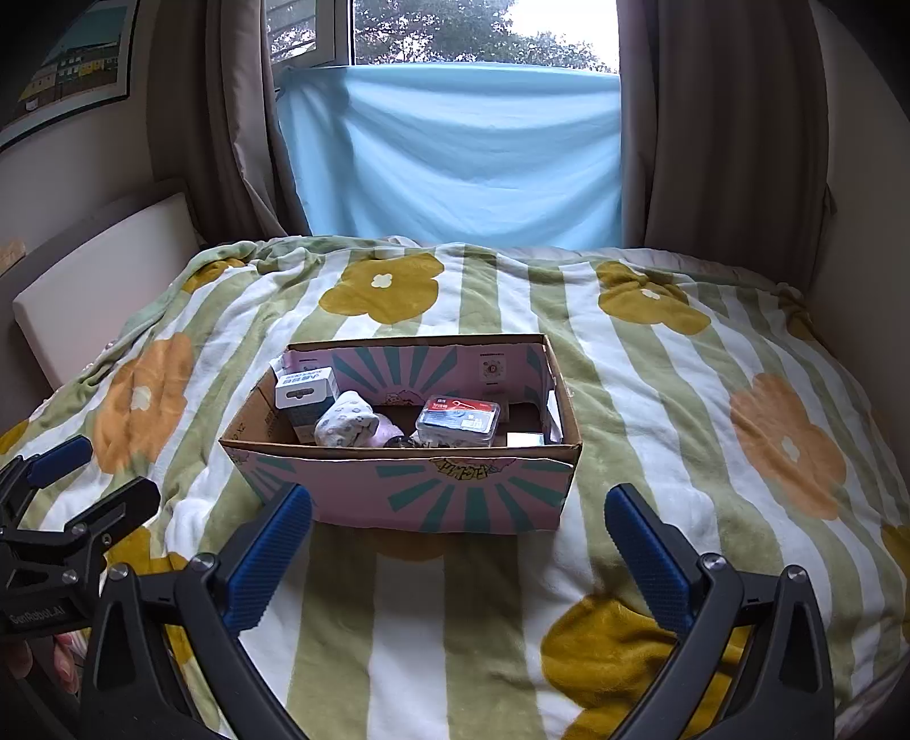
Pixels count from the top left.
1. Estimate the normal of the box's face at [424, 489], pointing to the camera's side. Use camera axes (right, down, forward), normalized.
[-0.08, 0.52, -0.85]
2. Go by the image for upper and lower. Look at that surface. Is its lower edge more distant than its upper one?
Yep
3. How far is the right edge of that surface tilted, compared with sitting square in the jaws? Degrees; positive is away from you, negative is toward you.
-4
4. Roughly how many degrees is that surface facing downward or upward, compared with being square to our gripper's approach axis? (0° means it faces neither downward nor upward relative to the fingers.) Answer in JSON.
{"direction": "down", "degrees": 20}
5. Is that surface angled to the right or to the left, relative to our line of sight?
Left
